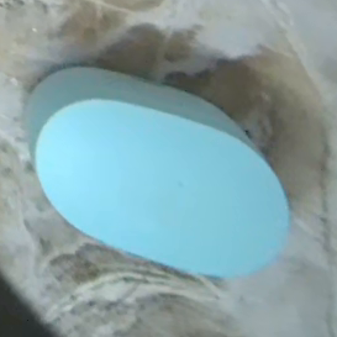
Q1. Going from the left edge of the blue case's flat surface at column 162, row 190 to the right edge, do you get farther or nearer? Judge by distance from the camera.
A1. farther

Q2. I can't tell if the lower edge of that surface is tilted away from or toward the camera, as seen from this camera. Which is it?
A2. away from the camera

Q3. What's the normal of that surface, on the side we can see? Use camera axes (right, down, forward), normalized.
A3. [0.20, 0.48, -0.85]

